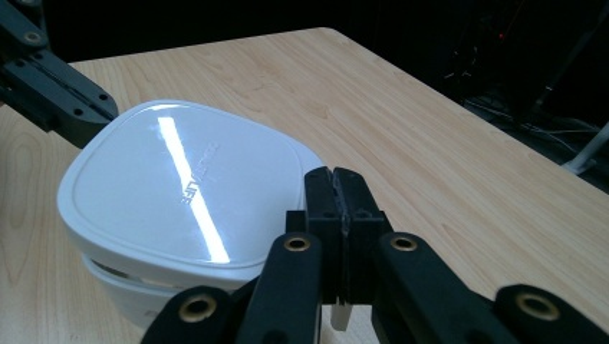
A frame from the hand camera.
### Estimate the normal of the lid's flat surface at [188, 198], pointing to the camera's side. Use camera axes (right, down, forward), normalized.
x=0.31, y=-0.62, z=-0.72

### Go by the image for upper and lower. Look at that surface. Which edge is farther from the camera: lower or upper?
the upper edge

